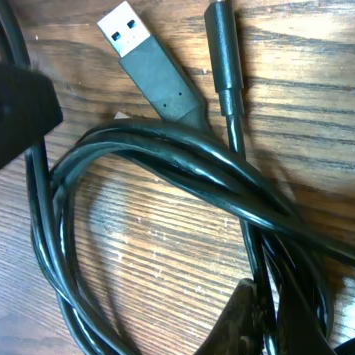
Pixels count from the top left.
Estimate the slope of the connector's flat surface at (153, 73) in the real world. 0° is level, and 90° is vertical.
22 degrees
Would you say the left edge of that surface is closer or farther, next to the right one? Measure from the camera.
farther
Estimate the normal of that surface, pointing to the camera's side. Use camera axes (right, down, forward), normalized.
[-0.32, 0.19, -0.93]
